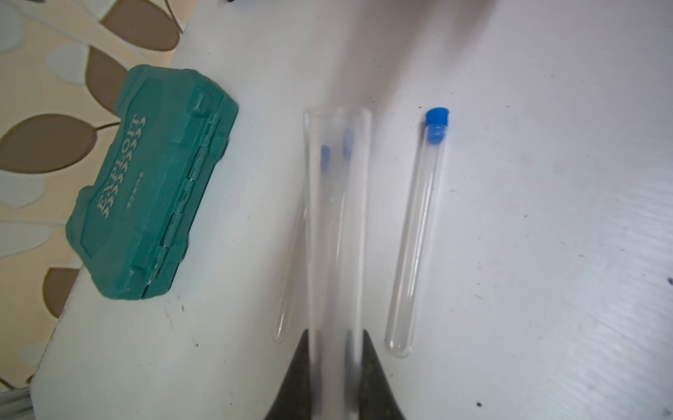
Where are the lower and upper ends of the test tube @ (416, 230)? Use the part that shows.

(395, 356) and (436, 107)

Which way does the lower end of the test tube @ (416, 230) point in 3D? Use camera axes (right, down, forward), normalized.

x=-0.21, y=0.97, z=-0.11

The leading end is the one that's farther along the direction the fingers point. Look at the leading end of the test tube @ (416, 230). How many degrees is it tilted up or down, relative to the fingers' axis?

up by 57 degrees

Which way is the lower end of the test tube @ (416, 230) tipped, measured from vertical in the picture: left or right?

left

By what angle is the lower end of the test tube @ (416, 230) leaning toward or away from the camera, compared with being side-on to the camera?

toward by 7 degrees

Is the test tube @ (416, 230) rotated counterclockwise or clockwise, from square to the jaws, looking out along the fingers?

clockwise

